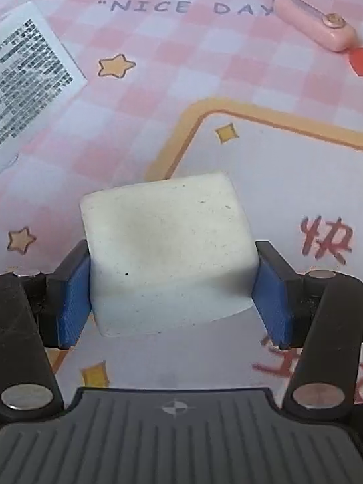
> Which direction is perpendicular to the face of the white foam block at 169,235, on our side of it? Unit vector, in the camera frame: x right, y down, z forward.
[-0.01, -0.53, -0.85]
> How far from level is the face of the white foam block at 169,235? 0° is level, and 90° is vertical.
3 degrees
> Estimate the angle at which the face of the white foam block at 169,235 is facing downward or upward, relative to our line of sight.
33 degrees upward
